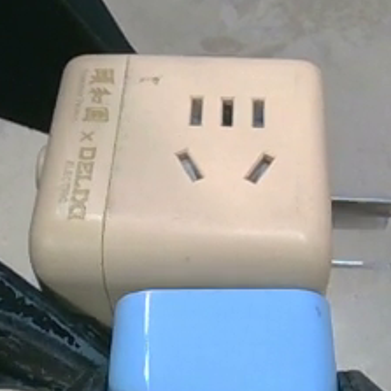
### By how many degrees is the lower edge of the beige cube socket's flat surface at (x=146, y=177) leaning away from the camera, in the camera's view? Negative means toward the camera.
-38

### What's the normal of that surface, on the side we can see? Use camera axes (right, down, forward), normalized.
x=-0.04, y=-0.60, z=-0.80

